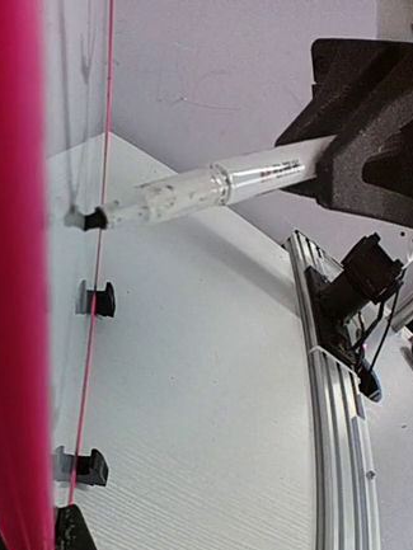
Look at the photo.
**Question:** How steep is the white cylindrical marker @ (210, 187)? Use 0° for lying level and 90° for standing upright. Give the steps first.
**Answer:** Ends: left (84, 225); right (337, 152)
Axis, right to left (right, down, forward): [-0.78, 0.31, -0.54]
Up: [0.58, -0.67, -0.46]
Result: 25 degrees

